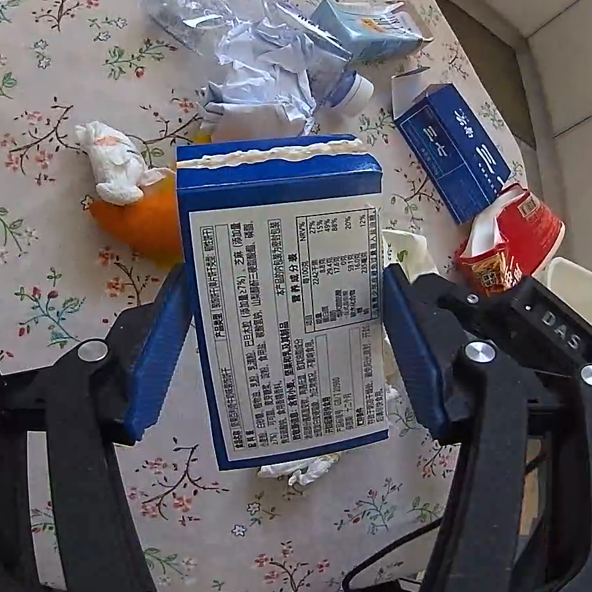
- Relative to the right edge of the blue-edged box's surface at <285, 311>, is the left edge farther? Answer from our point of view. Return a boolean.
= False
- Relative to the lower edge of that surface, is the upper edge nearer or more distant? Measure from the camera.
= Nearer
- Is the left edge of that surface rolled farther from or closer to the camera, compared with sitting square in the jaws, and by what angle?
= 13° closer
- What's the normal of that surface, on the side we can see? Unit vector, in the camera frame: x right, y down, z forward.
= [0.26, 0.28, -0.92]
